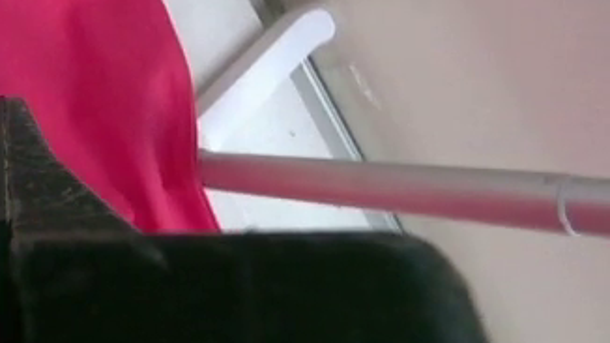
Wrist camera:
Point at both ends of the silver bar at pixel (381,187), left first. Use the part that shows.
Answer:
(198,169) and (609,210)
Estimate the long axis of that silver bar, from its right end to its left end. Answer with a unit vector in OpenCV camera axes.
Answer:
x=-0.75, y=-0.04, z=0.66
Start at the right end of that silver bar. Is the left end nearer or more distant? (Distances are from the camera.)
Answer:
more distant
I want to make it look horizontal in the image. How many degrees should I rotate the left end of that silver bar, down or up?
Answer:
turn it 6° down
